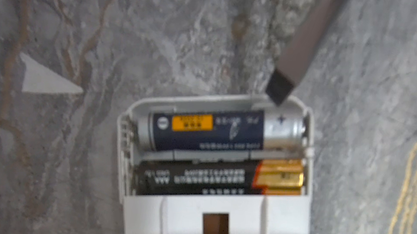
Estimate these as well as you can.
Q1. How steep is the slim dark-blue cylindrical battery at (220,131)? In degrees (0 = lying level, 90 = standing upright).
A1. 2 degrees

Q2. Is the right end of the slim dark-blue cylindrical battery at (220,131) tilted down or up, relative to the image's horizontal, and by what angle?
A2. up by 1 degree

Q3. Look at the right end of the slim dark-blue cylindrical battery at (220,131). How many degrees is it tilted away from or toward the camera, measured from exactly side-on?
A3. 0 degrees

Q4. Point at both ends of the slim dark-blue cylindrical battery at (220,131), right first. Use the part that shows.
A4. (304,130) and (137,133)

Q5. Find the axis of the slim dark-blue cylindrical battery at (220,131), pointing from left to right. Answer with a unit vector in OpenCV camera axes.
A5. (1.00, -0.02, -0.04)

